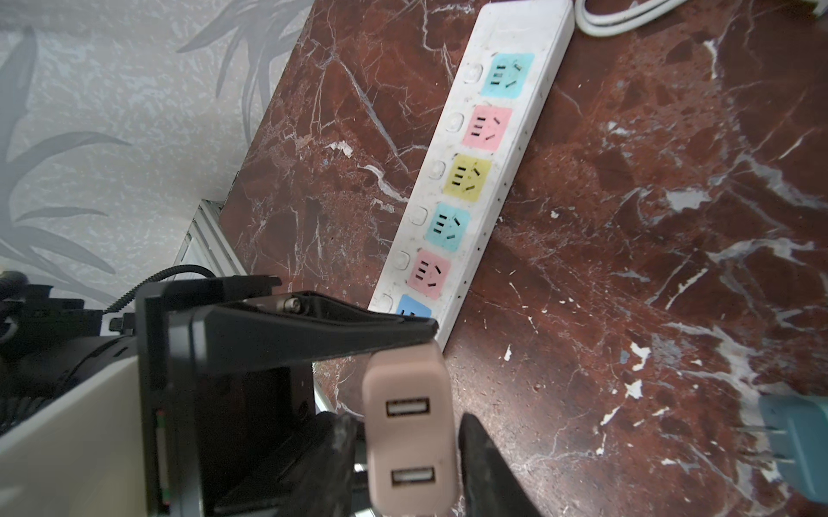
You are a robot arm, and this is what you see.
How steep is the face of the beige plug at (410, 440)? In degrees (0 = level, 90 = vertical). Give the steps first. Normal (right, down, forward): (0.00, -0.04, -1.00)
Up: (-0.51, -0.14, -0.85)
Result: 31 degrees.
